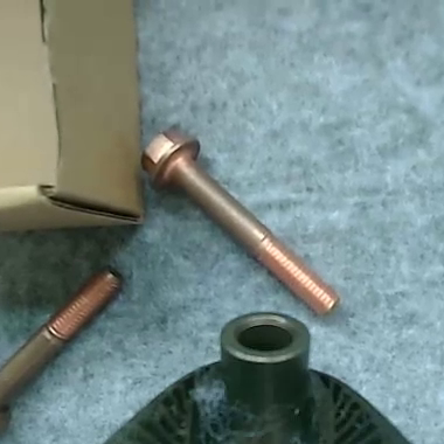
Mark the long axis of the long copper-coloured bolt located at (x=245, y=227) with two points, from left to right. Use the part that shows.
(x=151, y=141) and (x=332, y=308)

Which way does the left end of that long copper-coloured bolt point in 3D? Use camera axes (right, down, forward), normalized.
(-0.72, -0.67, 0.20)

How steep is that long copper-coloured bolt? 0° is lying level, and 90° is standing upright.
5 degrees

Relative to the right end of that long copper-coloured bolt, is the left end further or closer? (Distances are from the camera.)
Further

